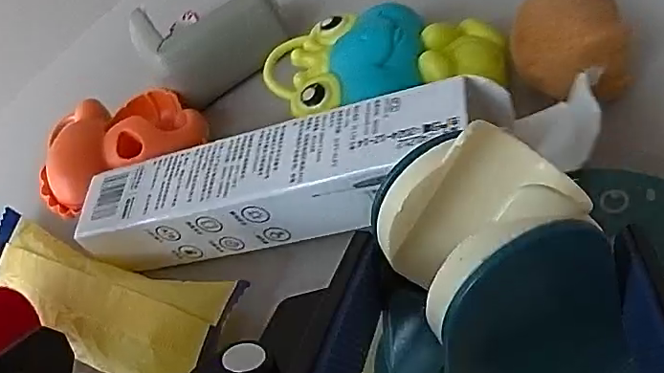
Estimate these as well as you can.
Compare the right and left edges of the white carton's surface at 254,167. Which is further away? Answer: left
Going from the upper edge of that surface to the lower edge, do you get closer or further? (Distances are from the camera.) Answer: closer
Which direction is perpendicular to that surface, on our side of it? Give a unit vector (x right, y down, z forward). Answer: (-0.39, -0.55, -0.74)
